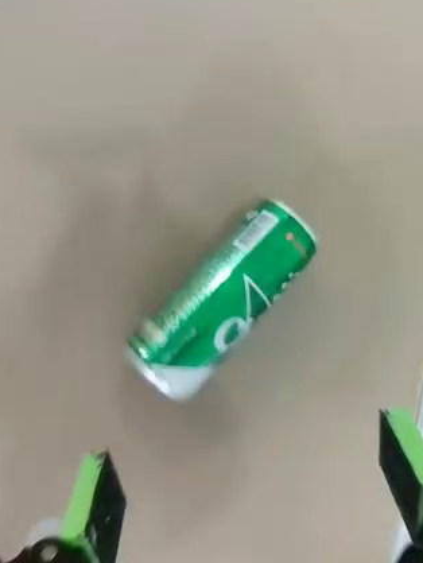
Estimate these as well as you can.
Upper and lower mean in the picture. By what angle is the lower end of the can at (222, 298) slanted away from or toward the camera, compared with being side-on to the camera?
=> 7° toward
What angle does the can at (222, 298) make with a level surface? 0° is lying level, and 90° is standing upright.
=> 0°
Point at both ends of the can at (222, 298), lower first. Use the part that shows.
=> (146, 380) and (299, 217)
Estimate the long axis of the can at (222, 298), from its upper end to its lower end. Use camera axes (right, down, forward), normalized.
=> (-0.68, 0.72, -0.13)
